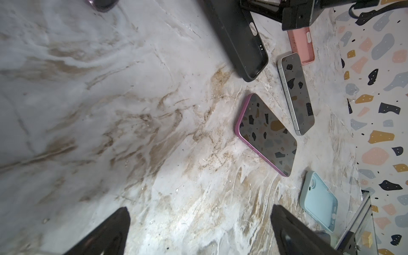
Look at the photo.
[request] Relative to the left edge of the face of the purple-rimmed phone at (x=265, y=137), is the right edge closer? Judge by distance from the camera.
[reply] no
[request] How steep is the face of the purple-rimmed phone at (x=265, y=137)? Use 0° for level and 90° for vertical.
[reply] 2 degrees
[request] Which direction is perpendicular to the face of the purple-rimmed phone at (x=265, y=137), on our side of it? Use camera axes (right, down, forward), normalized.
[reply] [0.53, -0.08, -0.84]
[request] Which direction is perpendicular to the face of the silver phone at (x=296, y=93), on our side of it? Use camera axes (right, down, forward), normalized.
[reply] [0.49, -0.07, -0.87]
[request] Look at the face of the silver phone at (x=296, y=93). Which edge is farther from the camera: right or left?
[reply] right
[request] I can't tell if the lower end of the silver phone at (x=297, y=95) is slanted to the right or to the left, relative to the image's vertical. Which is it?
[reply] right
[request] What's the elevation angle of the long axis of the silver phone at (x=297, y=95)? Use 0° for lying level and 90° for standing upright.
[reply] 1 degree
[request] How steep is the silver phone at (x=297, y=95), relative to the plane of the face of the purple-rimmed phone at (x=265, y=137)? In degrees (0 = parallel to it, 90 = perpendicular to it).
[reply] 1 degree
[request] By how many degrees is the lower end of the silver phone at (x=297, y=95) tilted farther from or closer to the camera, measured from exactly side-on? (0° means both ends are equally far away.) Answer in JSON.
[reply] {"direction": "farther", "degrees": 7}
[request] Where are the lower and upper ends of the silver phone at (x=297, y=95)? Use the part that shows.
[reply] (x=306, y=134) and (x=287, y=55)
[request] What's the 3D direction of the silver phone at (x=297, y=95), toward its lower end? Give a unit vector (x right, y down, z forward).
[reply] [0.35, 0.93, 0.12]
